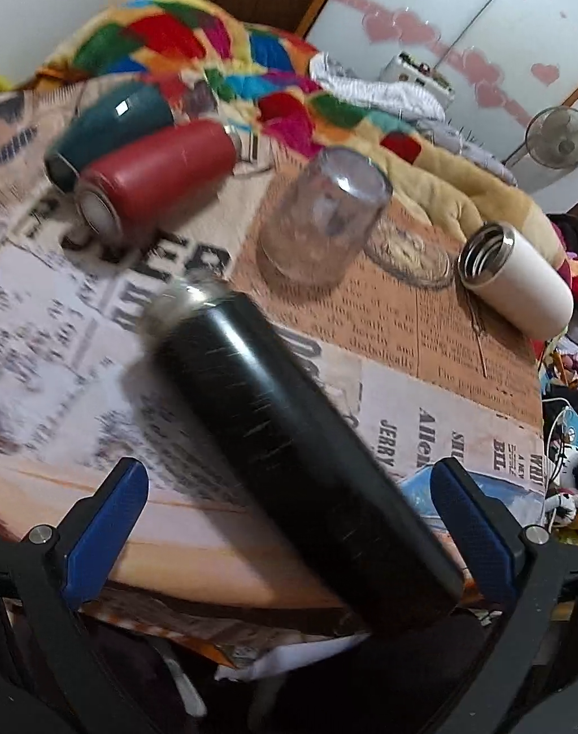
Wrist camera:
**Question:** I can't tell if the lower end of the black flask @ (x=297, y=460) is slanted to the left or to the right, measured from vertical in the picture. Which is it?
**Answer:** right

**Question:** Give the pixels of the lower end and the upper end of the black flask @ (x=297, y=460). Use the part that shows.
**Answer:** (x=432, y=626) and (x=172, y=282)

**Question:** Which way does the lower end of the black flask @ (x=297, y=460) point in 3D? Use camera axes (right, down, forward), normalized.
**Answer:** [0.59, 0.80, -0.10]

